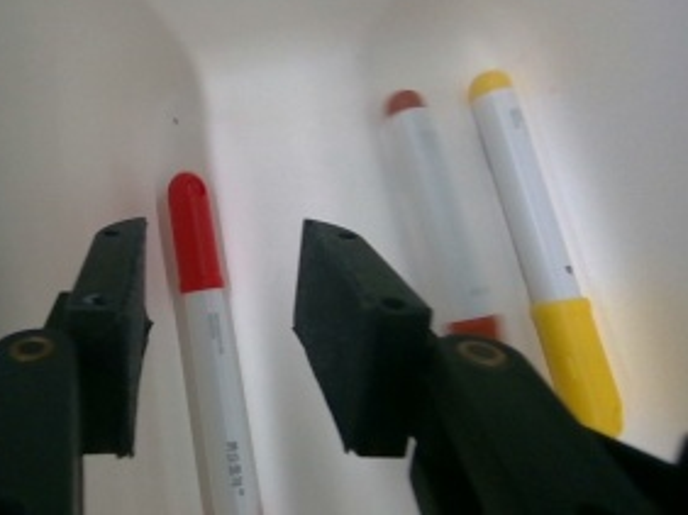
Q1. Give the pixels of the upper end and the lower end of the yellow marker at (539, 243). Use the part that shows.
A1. (485, 73) and (599, 435)

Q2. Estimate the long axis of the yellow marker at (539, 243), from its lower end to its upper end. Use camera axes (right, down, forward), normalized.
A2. [-0.20, -0.97, 0.10]

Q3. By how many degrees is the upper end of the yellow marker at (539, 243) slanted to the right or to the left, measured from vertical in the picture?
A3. left by 17 degrees

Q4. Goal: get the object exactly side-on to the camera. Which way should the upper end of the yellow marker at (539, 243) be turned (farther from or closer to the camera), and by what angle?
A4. turn it closer to the camera by 4 degrees

